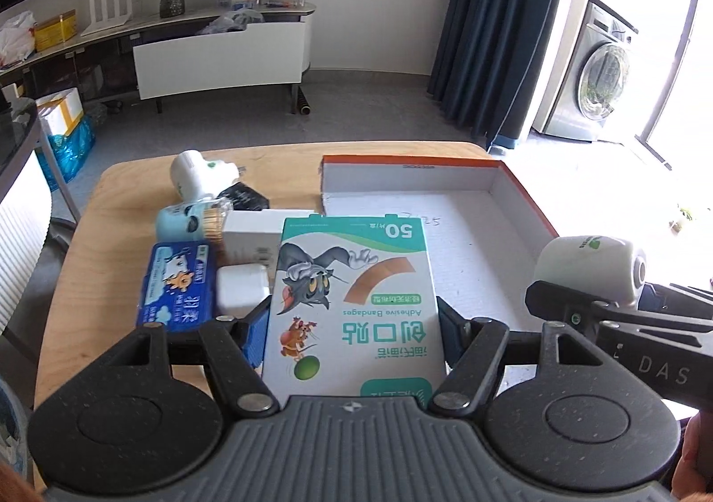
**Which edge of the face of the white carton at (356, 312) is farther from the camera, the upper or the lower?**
upper

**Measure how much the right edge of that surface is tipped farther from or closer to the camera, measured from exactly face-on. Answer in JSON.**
{"direction": "farther", "degrees": 1}

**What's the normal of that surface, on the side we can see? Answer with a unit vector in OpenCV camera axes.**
x=0.02, y=-0.58, z=-0.82

